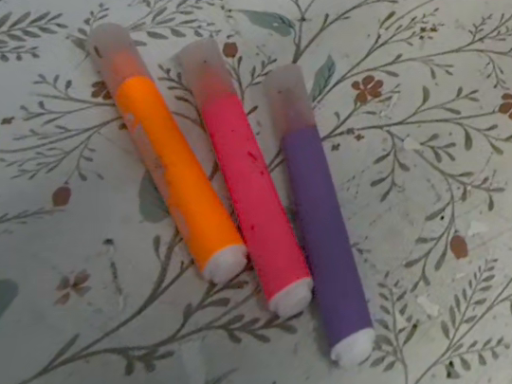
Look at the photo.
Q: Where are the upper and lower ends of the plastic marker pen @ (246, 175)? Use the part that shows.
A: (196, 41) and (297, 313)
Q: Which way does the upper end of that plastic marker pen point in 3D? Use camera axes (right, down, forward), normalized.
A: (-0.33, -0.77, 0.54)
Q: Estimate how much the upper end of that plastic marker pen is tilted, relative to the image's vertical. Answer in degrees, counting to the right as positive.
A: -20
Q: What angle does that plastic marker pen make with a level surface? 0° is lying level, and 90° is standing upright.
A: 0°
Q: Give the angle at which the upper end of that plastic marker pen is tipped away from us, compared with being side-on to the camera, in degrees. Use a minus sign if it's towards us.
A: 35
